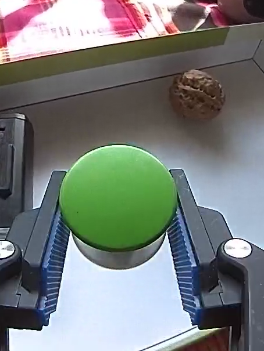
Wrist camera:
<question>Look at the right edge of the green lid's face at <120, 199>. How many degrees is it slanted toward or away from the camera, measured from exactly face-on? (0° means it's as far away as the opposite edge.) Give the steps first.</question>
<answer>Normal (right, down, forward): (0.09, -0.39, -0.91)
Result: away by 4°</answer>
